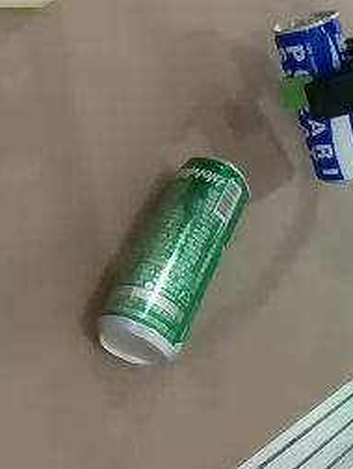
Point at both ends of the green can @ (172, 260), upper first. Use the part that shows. (224, 160) and (124, 362)
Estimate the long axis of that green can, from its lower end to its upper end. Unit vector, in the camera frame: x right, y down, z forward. x=0.40, y=-0.78, z=0.48
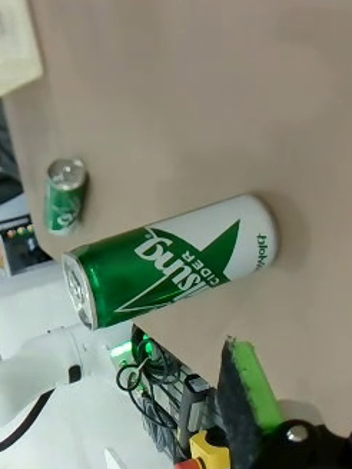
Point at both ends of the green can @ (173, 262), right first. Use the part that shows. (274, 220) and (71, 301)
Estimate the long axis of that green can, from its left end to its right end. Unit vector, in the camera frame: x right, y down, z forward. x=0.85, y=-0.32, z=0.42
